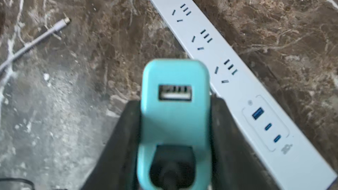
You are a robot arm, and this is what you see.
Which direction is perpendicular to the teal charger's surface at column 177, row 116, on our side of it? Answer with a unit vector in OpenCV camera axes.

[-0.07, 0.02, -1.00]

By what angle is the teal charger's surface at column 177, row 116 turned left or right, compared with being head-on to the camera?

left by 2°

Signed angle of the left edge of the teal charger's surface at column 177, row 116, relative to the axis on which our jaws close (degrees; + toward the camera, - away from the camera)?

-3

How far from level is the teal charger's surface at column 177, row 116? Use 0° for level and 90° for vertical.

12°

